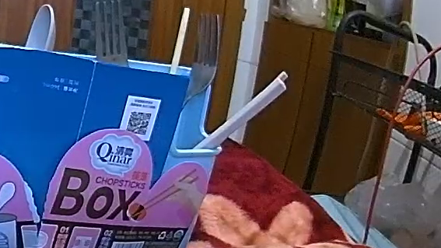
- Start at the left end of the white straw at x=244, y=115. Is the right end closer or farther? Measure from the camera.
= Closer.
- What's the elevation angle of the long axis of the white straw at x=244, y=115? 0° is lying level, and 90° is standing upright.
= 53 deg.
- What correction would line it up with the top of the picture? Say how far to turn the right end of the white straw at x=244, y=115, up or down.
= Turn it down by 40 deg.
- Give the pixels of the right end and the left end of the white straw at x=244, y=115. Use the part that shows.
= x=288, y=76 and x=197, y=153
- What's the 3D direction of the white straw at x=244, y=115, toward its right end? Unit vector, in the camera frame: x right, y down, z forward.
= x=0.77, y=-0.59, z=-0.25
